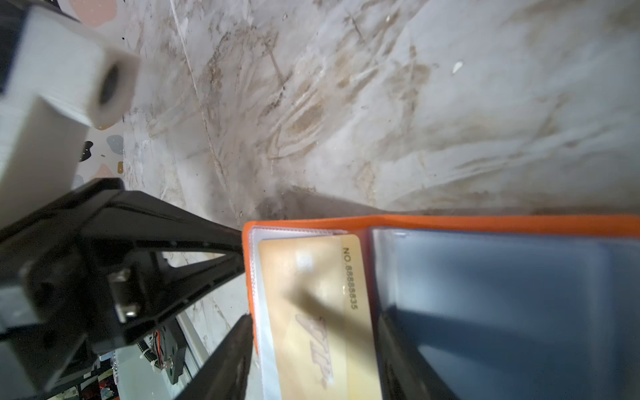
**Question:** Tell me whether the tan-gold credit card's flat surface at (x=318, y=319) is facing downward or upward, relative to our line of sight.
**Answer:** Downward

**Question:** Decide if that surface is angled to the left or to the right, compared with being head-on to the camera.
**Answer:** To the left

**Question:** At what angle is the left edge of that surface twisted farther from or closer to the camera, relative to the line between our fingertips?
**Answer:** Farther from the camera by 31°

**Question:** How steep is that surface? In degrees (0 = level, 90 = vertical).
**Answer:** 10°

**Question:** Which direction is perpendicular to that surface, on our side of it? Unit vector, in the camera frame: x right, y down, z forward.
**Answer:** x=-0.49, y=0.09, z=-0.87

